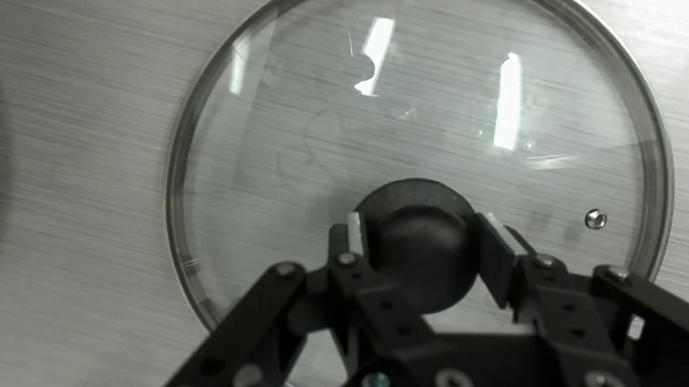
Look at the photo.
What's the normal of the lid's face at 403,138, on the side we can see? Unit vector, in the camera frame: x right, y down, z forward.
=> (-0.10, 0.24, -0.96)
